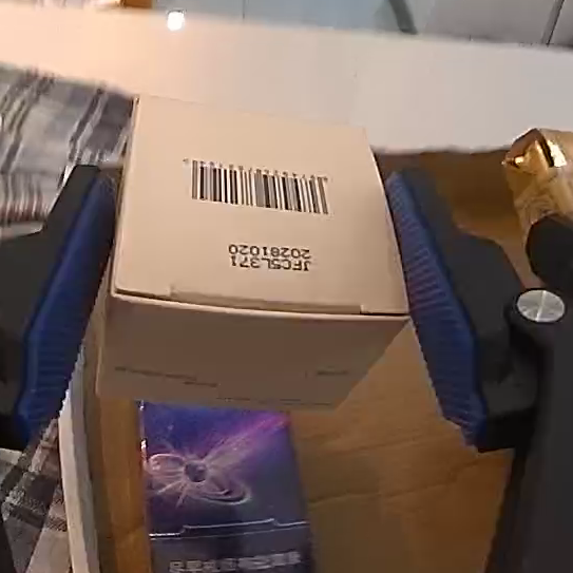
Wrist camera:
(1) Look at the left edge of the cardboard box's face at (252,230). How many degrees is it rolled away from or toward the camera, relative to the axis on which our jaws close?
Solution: Toward by 11 degrees
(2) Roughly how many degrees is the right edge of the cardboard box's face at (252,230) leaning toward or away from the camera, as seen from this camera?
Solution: Away by 14 degrees
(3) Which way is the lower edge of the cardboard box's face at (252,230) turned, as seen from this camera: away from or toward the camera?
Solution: Toward
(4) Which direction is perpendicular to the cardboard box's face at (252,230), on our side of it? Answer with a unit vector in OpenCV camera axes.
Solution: x=0.25, y=-0.45, z=-0.86
